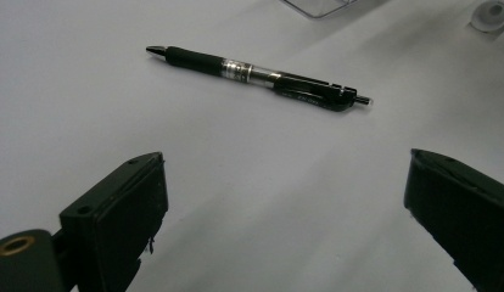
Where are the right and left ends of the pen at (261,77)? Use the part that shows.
(371,106) and (146,48)

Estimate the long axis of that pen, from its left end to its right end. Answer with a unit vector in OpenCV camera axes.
x=0.95, y=0.28, z=-0.14

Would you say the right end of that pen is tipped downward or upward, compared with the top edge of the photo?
Down.

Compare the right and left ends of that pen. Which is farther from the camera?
The left end.

